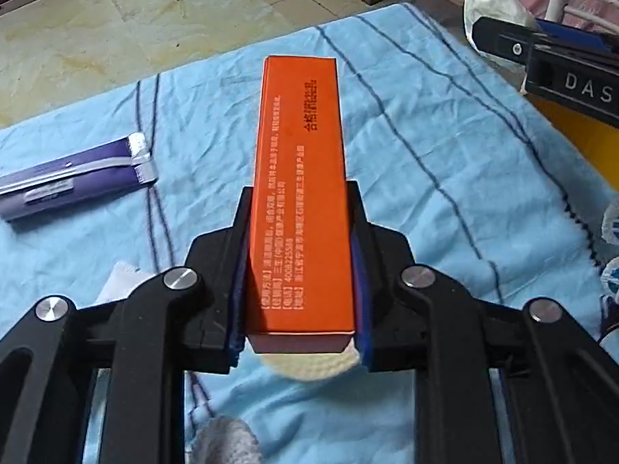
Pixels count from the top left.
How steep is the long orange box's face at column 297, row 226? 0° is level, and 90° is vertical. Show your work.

Normal (right, down, forward): [0.04, -0.48, -0.87]
Up: [0.01, -0.48, -0.88]
Result: 2°

